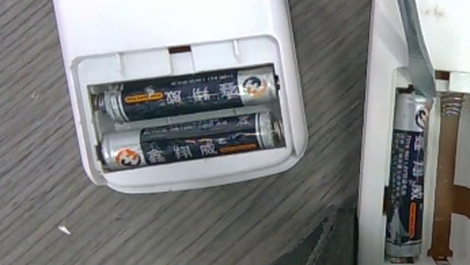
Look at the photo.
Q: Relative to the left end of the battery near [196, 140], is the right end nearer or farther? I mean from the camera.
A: Nearer
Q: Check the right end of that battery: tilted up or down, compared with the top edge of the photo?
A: Up
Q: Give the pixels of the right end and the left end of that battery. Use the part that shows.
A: [282, 127] and [99, 155]
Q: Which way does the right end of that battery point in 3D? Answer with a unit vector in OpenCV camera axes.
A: (0.97, -0.16, -0.19)
